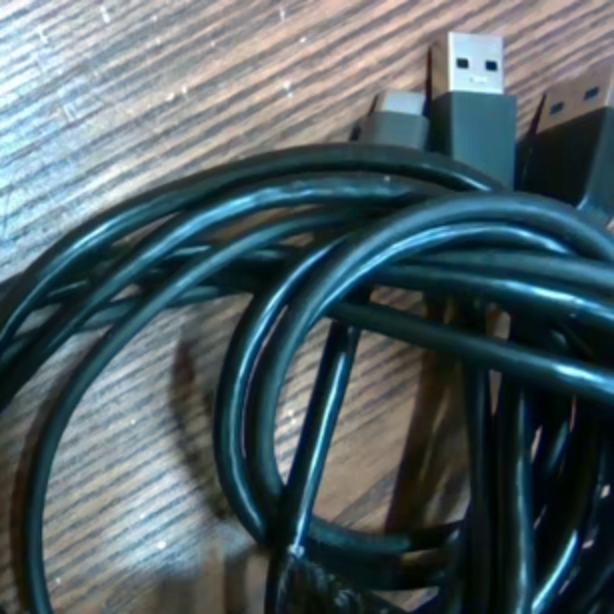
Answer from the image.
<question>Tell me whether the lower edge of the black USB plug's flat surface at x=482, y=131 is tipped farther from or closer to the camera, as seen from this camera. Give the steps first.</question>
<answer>Normal (right, down, forward): (0.49, -0.27, -0.83)
Result: Closer.</answer>
